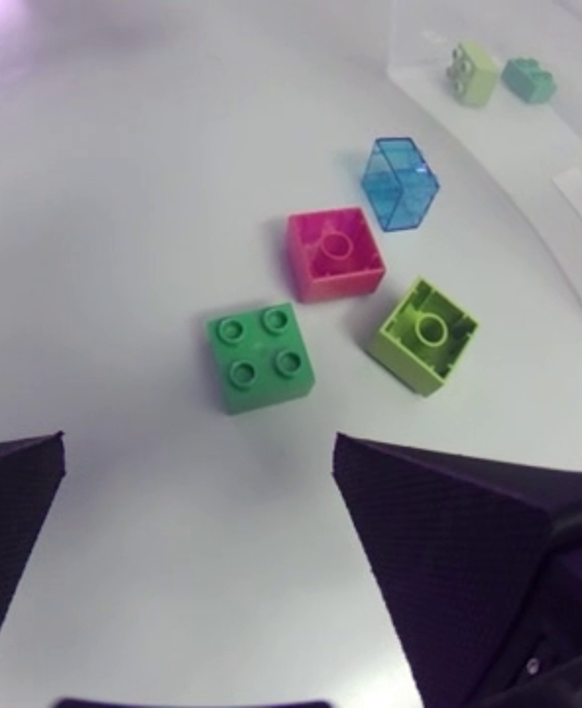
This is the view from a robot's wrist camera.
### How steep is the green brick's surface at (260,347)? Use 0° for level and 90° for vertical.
1°

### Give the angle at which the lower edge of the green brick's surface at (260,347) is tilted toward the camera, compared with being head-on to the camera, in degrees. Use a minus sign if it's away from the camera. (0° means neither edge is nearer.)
21

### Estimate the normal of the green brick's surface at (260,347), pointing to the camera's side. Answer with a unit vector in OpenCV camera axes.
[0.13, -0.34, -0.93]

